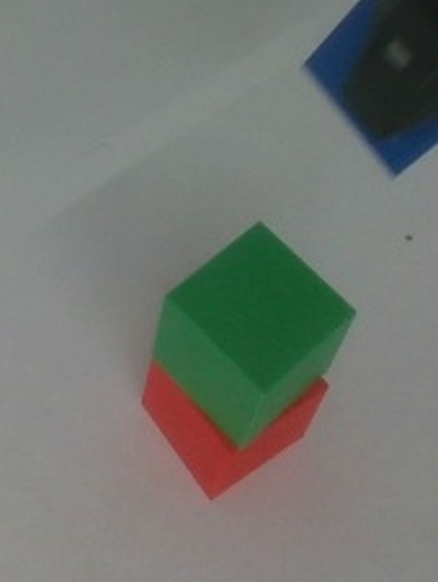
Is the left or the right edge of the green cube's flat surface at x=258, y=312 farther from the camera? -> the right edge
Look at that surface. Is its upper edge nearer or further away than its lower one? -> further away
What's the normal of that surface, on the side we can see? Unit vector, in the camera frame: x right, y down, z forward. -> x=0.12, y=-0.47, z=-0.87
